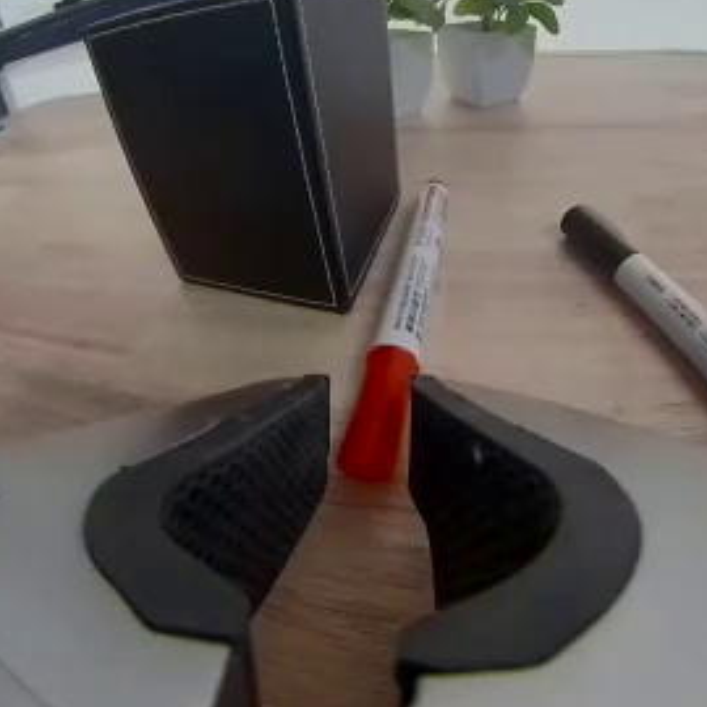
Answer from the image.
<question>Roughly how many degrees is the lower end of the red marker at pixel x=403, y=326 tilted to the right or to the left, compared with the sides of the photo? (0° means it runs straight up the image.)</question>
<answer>15 degrees to the left</answer>
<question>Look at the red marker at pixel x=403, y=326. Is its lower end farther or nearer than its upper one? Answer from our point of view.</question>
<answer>nearer</answer>
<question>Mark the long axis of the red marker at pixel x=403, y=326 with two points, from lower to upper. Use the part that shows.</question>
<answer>x=360, y=480 and x=438, y=181</answer>
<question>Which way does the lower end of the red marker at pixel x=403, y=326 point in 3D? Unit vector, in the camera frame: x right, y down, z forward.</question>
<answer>[-0.29, 0.79, -0.53]</answer>
